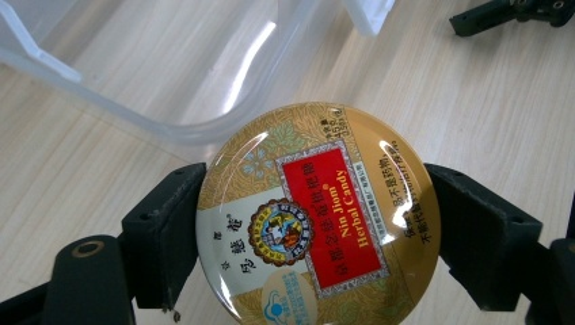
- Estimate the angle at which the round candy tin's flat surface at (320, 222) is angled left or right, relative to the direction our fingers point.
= 2° right.
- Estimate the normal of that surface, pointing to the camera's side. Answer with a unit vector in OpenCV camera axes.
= (0.03, -0.12, -0.99)
